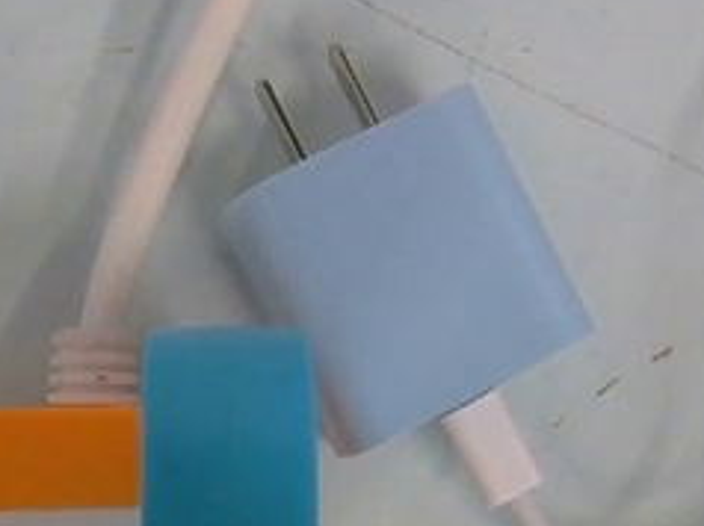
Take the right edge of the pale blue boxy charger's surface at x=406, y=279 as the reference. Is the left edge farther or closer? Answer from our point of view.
Closer.
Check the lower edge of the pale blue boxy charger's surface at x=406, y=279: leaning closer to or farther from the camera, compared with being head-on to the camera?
Closer to the camera.
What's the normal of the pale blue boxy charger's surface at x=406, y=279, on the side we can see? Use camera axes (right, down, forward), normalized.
[0.15, -0.22, -0.96]
